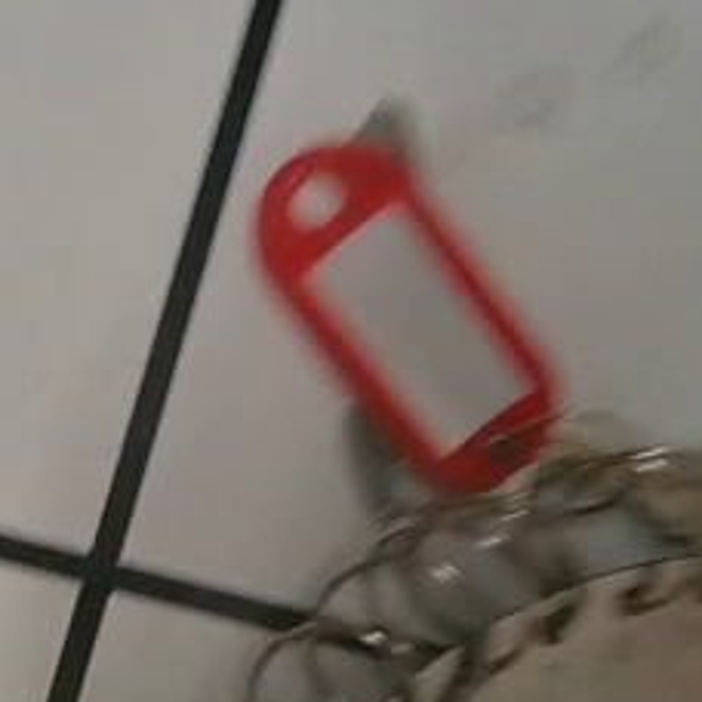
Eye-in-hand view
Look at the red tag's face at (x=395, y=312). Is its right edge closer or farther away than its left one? Farther away
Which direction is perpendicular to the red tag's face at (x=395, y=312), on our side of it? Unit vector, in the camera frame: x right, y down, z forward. (0.35, 0.03, -0.94)
